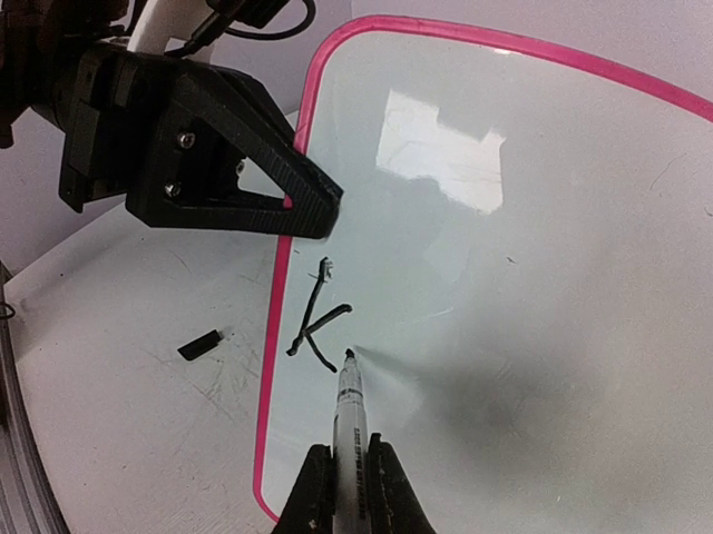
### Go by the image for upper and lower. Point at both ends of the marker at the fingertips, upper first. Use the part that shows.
351,349 and 349,533

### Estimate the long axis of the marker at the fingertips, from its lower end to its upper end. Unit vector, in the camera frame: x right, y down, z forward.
(-0.01, -0.27, 0.96)

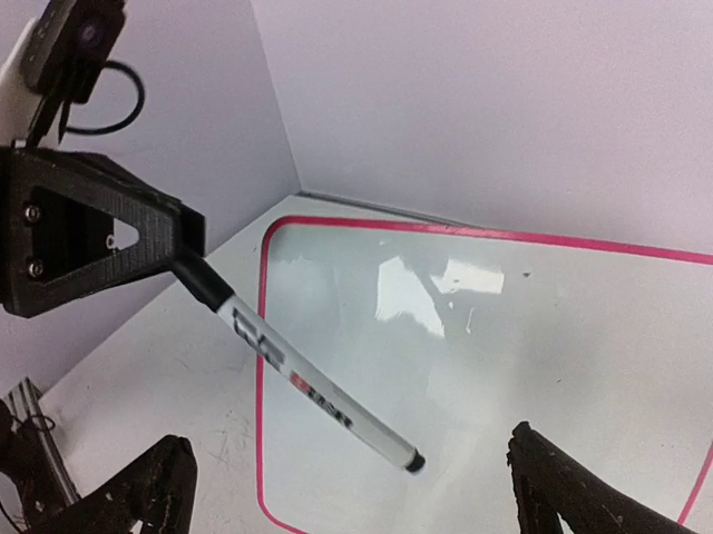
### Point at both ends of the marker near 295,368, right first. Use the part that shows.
421,469 and 179,258

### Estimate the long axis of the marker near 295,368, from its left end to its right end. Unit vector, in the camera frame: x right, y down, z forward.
(0.73, 0.68, 0.08)

